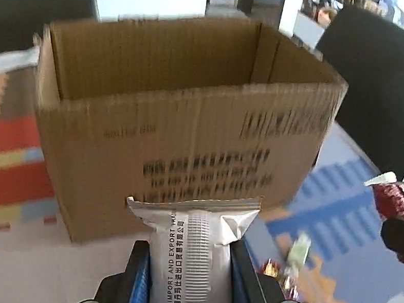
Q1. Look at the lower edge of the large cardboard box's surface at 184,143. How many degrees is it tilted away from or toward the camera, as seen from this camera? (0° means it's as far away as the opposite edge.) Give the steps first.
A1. Normal (right, down, forward): x=0.30, y=0.68, z=-0.67
Result: away from the camera by 43 degrees

